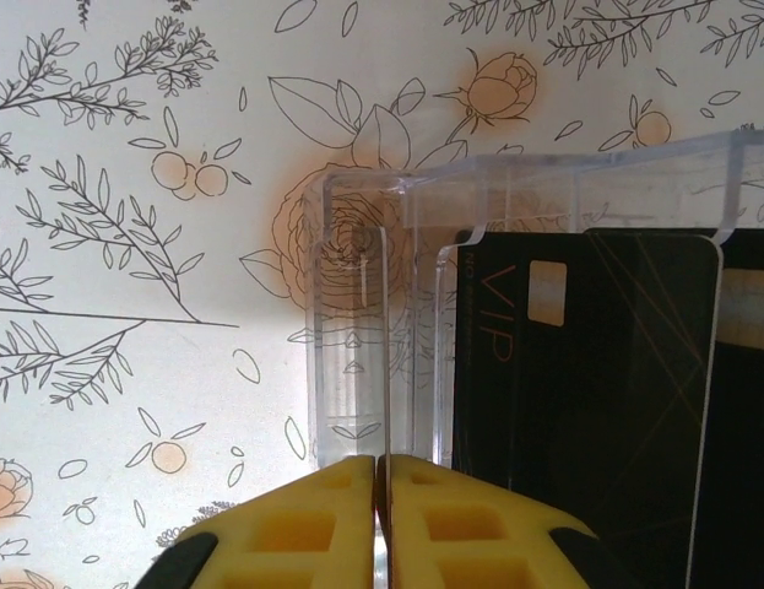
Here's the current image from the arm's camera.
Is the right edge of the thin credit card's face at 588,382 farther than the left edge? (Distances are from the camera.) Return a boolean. False
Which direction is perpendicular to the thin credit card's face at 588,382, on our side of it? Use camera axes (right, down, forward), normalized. [-0.89, 0.05, -0.45]
